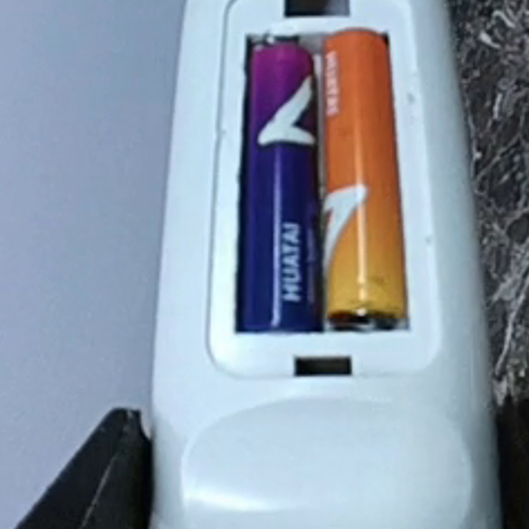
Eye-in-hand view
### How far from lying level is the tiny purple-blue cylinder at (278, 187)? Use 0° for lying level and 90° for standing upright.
6°

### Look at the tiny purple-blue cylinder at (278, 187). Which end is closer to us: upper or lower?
lower

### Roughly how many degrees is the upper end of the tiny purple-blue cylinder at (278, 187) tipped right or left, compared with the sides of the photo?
left by 1°

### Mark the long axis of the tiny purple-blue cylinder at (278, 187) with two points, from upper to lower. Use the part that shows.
(277, 43) and (280, 330)

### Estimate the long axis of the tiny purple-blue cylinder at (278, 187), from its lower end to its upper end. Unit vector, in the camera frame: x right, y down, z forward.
x=0.00, y=-0.95, z=0.31

